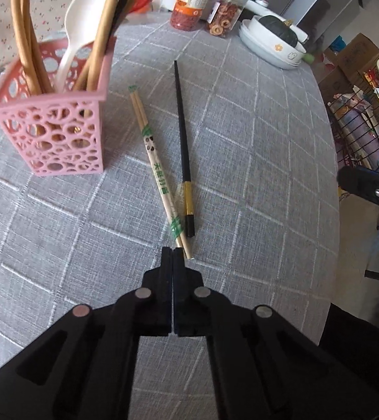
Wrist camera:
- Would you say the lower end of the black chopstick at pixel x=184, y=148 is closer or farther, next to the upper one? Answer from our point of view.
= closer
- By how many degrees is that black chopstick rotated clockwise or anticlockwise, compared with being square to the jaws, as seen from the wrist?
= anticlockwise by 3 degrees
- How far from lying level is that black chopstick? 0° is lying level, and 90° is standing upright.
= 0 degrees
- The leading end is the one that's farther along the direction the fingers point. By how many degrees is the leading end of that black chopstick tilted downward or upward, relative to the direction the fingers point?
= up by 59 degrees
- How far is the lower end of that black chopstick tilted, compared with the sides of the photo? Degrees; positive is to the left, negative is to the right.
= -5
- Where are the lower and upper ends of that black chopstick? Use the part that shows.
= x=190, y=237 and x=175, y=60
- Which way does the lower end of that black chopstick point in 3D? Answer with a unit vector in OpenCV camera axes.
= x=0.07, y=0.97, z=-0.23
